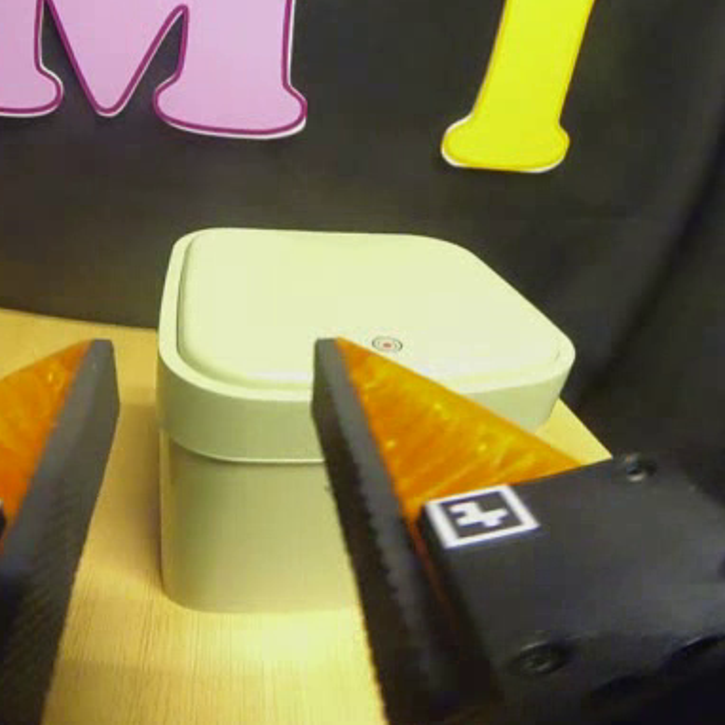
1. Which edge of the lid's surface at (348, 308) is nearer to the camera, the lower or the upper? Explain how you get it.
Normal (right, down, forward): (0.16, -0.81, -0.56)
Result: Lower.
